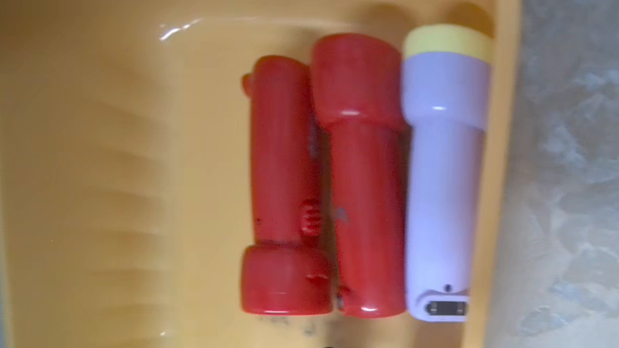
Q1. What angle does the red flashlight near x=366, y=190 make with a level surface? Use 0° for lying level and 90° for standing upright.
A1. 3 deg

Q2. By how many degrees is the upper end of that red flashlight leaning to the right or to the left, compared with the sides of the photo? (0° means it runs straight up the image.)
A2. To the left by 3 deg

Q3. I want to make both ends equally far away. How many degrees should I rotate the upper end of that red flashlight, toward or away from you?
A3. Turn it toward me by 6 deg

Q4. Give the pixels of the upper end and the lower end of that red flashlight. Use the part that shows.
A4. x=357, y=34 and x=374, y=317

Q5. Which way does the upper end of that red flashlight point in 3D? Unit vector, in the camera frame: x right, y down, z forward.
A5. (-0.02, -0.99, 0.12)

